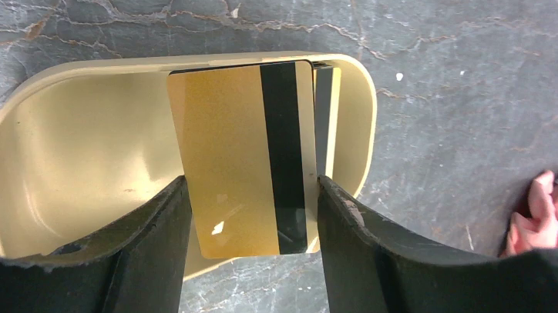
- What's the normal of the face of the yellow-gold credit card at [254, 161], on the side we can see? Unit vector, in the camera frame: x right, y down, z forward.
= [0.07, 0.36, -0.93]
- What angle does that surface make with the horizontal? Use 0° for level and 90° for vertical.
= 32 degrees
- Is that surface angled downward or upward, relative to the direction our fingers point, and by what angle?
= upward by 32 degrees
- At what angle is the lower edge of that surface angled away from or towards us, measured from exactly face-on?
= away from us by 22 degrees
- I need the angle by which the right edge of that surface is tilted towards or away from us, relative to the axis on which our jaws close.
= 0 degrees
